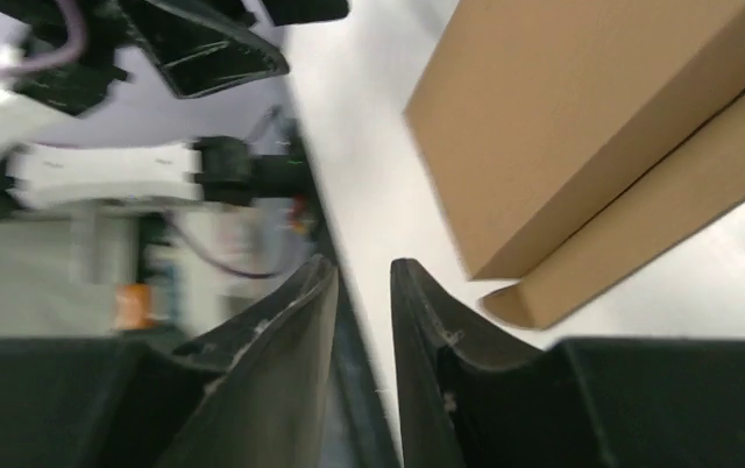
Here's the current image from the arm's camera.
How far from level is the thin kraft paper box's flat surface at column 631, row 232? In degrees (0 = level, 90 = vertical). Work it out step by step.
Normal (right, down, forward): [-0.90, 0.04, -0.44]
Up: [-0.90, 0.05, -0.44]
Result: 0 deg

